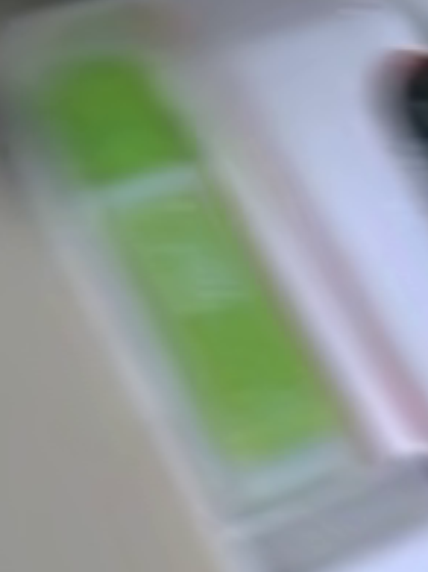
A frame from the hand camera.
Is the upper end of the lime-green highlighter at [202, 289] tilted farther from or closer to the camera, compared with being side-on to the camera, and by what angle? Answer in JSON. {"direction": "farther", "degrees": 45}
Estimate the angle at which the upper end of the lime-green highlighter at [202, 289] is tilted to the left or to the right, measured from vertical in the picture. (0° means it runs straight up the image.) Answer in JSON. {"direction": "left", "degrees": 28}
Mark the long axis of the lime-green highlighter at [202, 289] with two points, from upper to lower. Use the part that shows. [76, 55] and [309, 488]
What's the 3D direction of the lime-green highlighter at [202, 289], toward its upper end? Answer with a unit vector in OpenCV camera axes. [-0.31, -0.65, 0.69]
